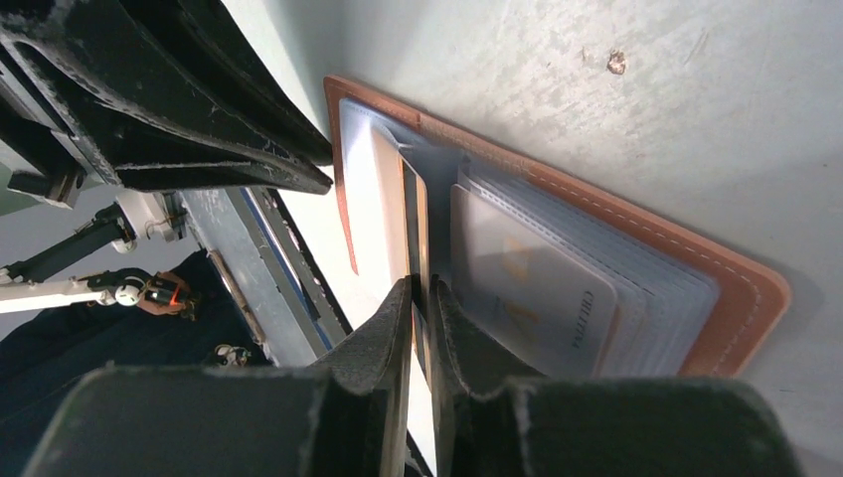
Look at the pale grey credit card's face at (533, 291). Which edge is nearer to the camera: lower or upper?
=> the upper edge
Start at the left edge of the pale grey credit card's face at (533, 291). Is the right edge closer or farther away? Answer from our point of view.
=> closer
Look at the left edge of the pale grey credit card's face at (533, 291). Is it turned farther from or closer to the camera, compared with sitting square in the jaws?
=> farther from the camera
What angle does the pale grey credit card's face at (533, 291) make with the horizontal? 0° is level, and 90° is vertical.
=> 7 degrees
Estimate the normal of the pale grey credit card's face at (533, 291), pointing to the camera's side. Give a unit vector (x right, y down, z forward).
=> (-0.83, 0.33, -0.45)
